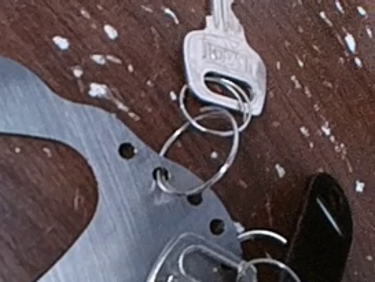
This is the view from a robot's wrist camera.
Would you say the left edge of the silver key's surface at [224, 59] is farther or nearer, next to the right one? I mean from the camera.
Nearer.
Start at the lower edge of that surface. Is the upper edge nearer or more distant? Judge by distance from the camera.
More distant.
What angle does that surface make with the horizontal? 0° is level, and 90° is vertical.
3 deg.
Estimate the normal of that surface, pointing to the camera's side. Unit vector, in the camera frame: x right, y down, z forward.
(0.42, -0.24, -0.88)
